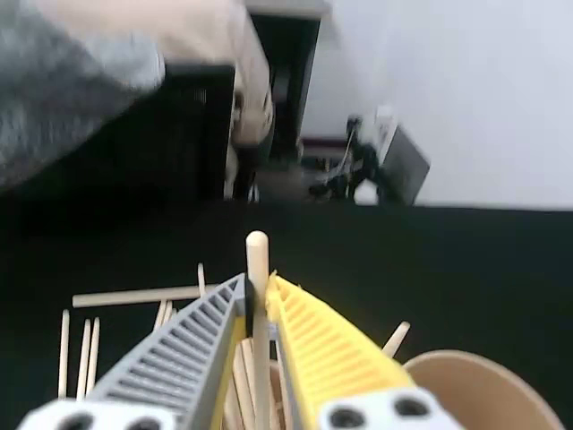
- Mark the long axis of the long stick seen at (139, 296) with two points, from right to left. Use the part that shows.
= (199, 291) and (72, 302)
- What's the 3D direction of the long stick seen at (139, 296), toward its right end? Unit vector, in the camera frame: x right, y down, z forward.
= (0.97, -0.04, 0.25)
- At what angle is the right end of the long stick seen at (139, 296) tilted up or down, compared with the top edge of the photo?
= Up by 5°.
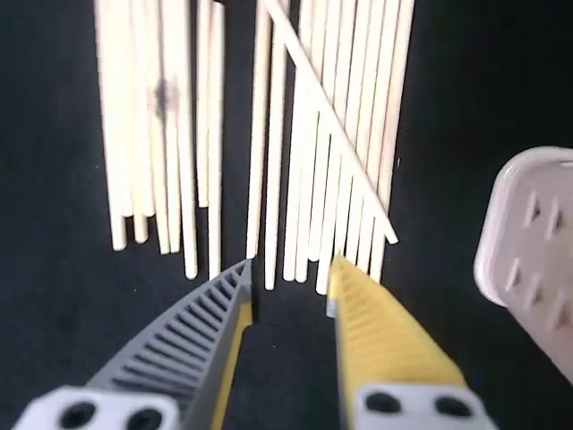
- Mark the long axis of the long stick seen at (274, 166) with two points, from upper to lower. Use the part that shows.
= (280, 34) and (269, 289)
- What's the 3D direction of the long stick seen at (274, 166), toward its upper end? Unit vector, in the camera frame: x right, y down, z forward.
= (0.05, -0.97, -0.22)
